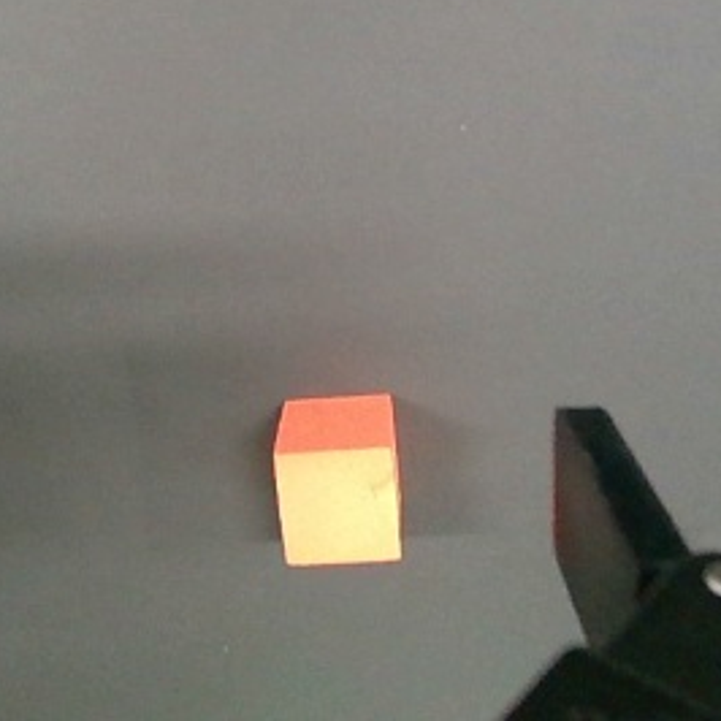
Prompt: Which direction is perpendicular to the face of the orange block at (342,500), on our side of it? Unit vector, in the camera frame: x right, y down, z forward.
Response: (0.00, 0.39, -0.92)

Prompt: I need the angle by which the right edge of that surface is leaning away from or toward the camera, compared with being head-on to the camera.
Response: 1° toward.

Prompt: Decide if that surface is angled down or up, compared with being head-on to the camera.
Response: Down.

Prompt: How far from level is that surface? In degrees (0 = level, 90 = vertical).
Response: 2°.

